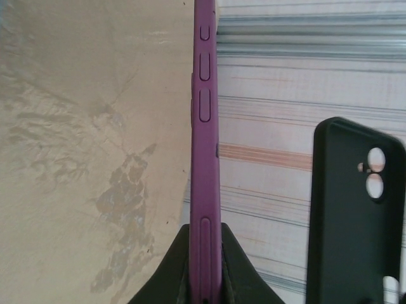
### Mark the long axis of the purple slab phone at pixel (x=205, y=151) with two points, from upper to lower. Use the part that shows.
(x=205, y=0) and (x=206, y=303)

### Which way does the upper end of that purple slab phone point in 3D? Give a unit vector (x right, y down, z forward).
(0.00, -0.97, 0.25)

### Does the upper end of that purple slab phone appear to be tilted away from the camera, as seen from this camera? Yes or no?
Yes

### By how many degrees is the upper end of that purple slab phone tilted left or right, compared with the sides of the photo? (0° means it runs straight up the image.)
0°

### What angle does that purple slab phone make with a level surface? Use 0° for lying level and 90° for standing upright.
12°

